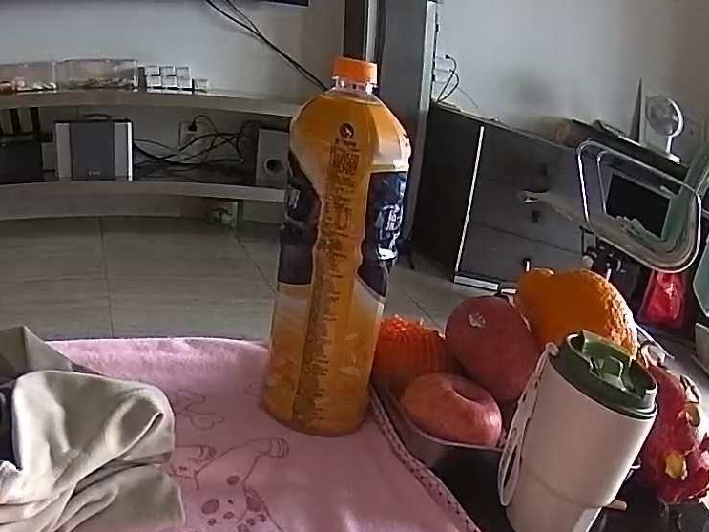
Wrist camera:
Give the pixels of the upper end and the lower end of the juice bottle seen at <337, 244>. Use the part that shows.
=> <357, 57> and <304, 433>
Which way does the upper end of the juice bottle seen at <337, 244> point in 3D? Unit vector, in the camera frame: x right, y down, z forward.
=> (0.19, -0.95, -0.25)
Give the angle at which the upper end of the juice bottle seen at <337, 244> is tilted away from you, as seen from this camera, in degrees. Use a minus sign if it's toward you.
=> -14
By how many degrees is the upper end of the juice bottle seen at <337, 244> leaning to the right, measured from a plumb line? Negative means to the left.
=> 0
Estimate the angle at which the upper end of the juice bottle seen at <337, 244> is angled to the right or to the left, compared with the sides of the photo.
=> right by 8°
